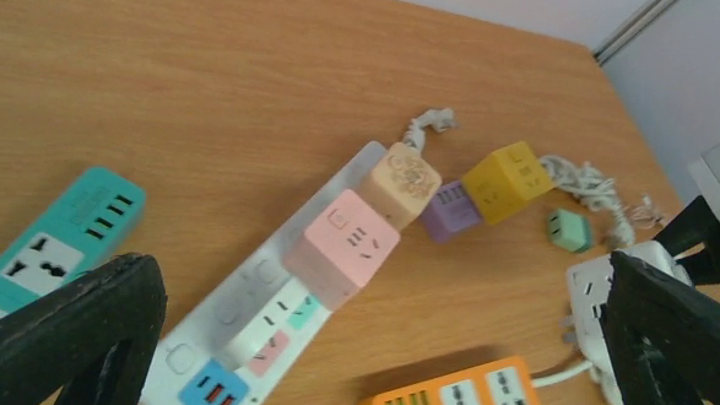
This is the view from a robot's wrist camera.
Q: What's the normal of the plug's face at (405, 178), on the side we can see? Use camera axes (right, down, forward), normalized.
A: (0.40, -0.41, -0.82)
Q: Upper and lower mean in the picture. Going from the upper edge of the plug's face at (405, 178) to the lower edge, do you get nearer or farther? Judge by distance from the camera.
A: nearer
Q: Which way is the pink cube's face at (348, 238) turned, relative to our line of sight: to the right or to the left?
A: to the right
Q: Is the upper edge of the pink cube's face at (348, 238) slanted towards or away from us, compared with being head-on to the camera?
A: away from us
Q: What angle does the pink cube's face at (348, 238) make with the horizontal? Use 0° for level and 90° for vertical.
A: 0 degrees
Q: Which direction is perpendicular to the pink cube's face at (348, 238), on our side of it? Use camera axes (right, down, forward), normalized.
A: (0.40, -0.44, -0.80)
